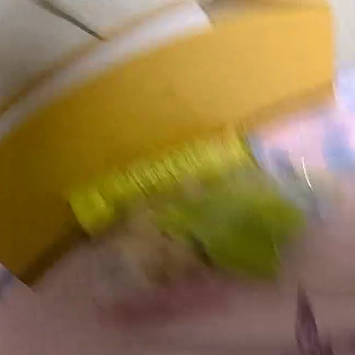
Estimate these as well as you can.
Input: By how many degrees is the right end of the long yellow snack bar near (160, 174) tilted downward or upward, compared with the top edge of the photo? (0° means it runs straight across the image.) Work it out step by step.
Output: Ends: right (248, 141); left (75, 218)
Result: 24 degrees upward
